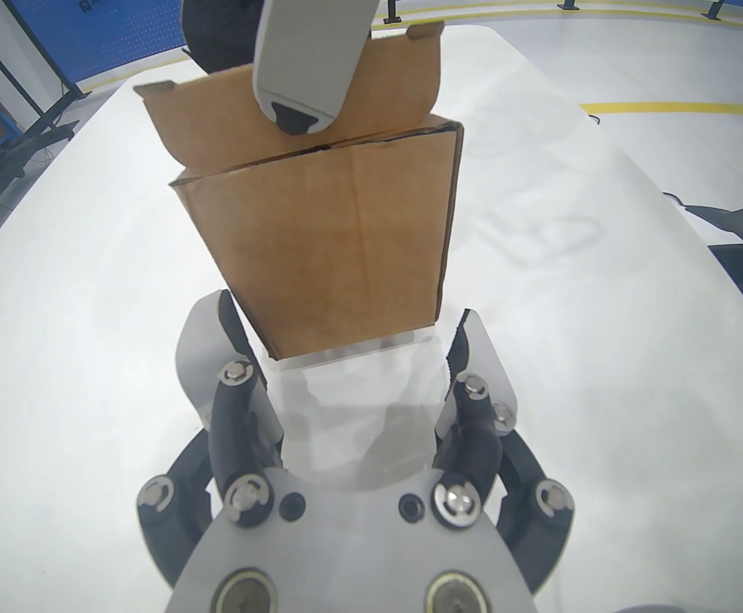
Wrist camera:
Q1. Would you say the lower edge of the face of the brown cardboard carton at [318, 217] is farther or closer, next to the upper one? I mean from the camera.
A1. farther

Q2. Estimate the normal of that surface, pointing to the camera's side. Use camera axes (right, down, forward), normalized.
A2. (0.22, 0.61, -0.76)

